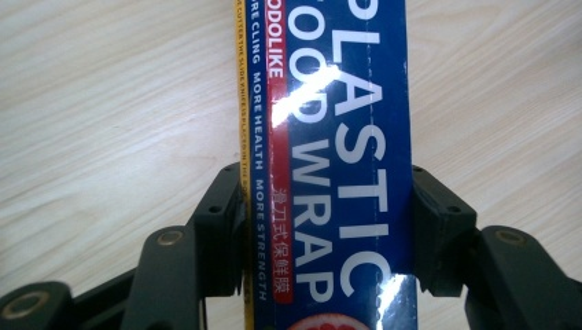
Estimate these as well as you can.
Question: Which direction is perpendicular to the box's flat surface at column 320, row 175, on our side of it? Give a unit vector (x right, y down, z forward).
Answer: x=0.12, y=-0.06, z=-0.99

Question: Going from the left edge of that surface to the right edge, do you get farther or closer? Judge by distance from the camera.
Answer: Farther.

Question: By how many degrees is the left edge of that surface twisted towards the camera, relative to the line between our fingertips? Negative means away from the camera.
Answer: 7

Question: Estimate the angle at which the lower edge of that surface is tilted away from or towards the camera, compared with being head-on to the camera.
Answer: Towards by 2 degrees.

